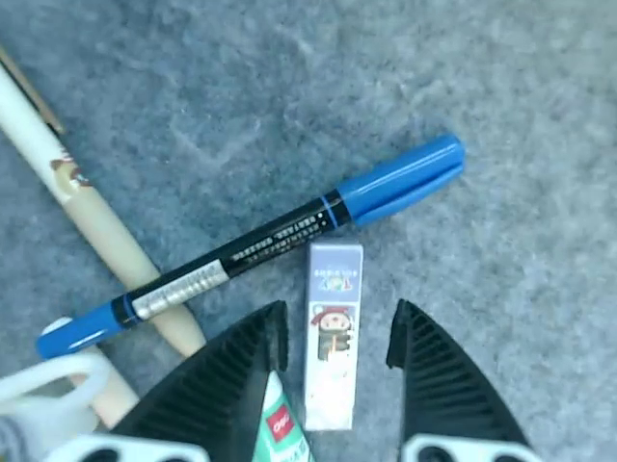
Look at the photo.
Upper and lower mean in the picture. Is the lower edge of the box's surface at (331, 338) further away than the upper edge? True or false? True.
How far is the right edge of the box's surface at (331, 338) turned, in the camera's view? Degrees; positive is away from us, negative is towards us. 5
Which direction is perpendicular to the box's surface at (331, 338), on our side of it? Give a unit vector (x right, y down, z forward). x=0.03, y=0.15, z=-0.99
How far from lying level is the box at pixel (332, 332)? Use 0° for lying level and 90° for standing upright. 1°.
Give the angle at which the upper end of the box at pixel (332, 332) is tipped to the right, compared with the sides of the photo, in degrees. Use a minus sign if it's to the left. 1
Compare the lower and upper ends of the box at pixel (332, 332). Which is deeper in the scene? Lower.
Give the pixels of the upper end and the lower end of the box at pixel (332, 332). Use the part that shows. (334, 242) and (330, 432)
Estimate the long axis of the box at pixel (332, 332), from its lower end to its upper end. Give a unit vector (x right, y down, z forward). x=0.01, y=-0.99, z=-0.15
